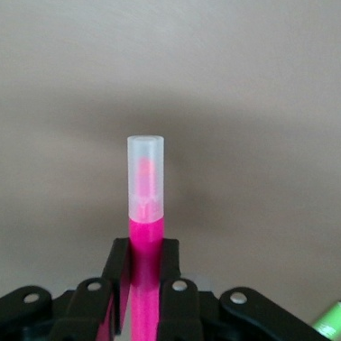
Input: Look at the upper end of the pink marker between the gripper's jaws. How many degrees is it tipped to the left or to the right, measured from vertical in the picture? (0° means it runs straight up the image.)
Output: right by 1 degree
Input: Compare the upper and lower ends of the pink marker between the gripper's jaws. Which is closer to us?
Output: upper
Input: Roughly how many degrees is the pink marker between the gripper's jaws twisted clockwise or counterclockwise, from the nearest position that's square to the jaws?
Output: CW by 2 degrees
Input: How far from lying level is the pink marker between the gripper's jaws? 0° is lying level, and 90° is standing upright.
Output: 12 degrees
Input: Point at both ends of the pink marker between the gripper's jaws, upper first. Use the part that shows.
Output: (147,135) and (144,340)
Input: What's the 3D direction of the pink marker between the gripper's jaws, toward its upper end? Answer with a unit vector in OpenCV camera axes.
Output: [0.02, -0.99, -0.13]
